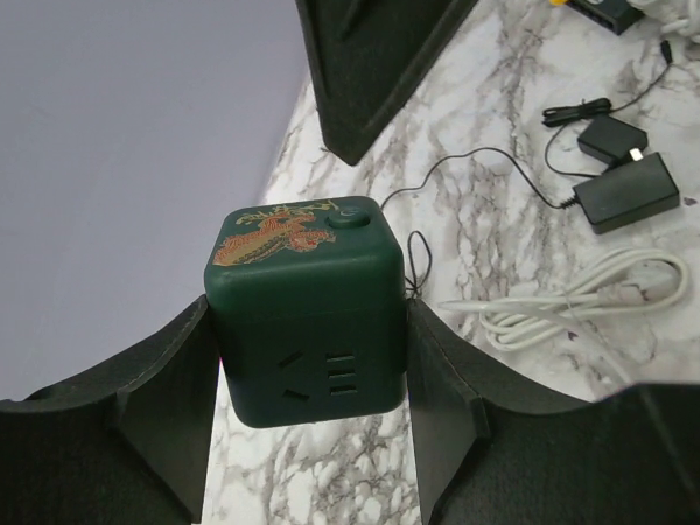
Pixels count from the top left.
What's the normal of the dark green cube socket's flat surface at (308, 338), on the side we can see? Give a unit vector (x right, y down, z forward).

x=0.10, y=0.43, z=-0.90

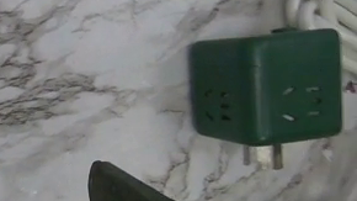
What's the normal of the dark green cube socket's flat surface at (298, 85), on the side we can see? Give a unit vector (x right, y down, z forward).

x=0.47, y=0.05, z=-0.88

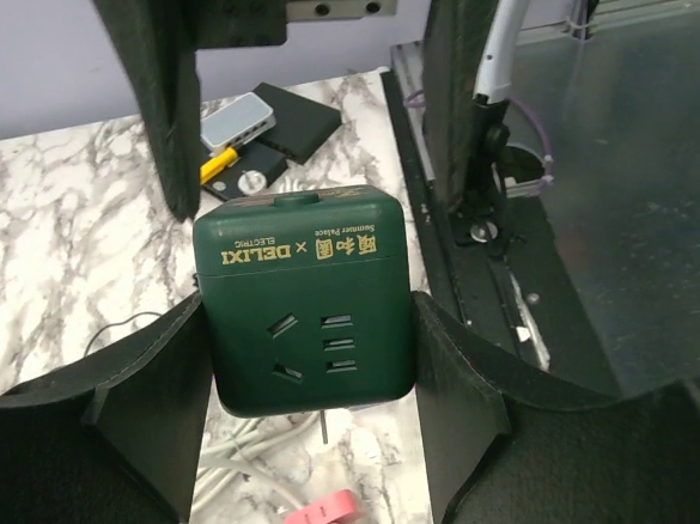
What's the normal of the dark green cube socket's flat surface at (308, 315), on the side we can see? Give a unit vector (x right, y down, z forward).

x=0.05, y=0.25, z=-0.97

